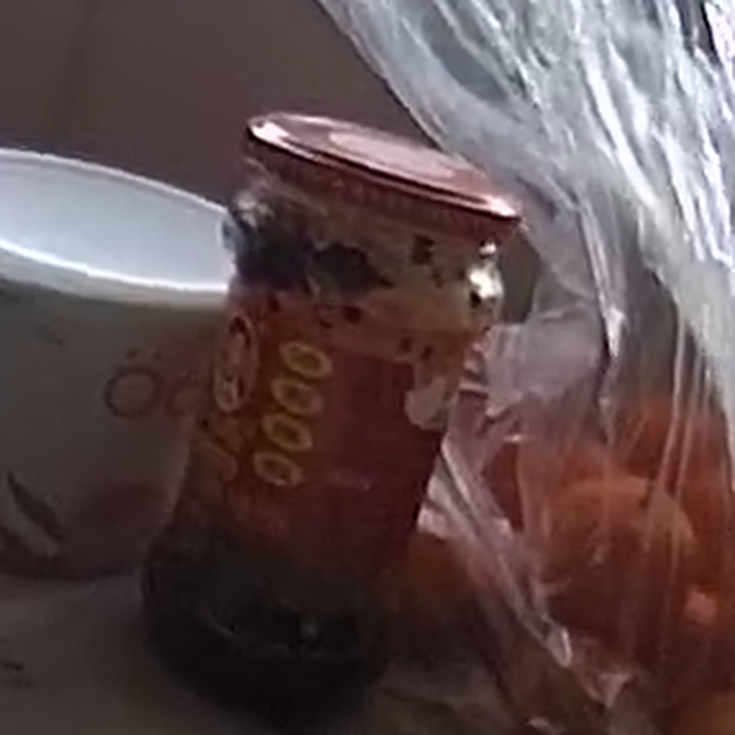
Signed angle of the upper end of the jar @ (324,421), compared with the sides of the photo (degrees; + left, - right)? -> -17
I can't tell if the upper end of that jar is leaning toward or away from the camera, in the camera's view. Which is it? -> Toward
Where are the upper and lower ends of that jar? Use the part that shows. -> (405,138) and (229,702)
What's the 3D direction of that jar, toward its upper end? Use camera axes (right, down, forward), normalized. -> (0.32, -0.91, -0.27)
